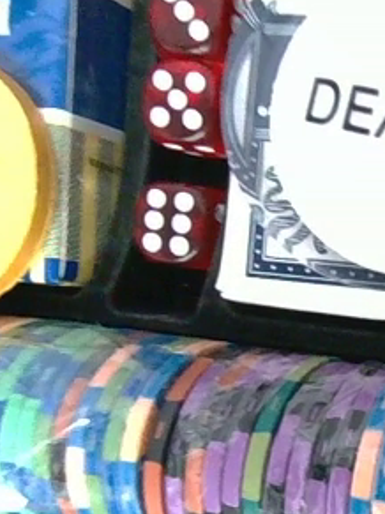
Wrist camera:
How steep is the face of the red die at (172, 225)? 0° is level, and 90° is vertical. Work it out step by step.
Normal (right, down, forward): [-0.52, -0.07, -0.85]
Up: [-0.55, -0.08, -0.83]
Result: 2°
